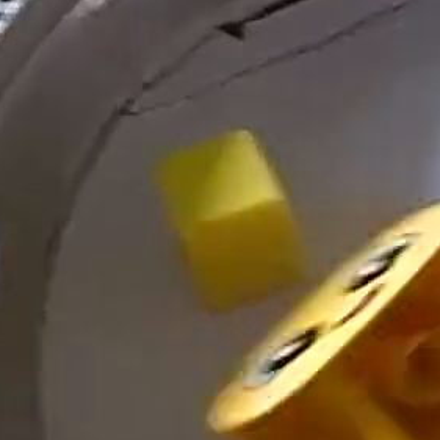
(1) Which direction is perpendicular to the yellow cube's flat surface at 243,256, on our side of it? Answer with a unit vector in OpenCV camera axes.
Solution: (0.26, 0.60, -0.76)
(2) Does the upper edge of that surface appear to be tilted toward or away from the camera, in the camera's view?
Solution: Toward the camera
